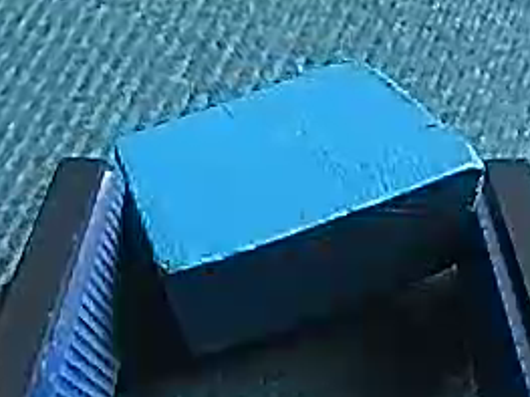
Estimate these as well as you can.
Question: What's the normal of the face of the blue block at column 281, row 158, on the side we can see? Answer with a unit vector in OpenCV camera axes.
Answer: x=-0.19, y=-0.74, z=-0.64

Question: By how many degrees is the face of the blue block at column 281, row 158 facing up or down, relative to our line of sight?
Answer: Up by 51 degrees

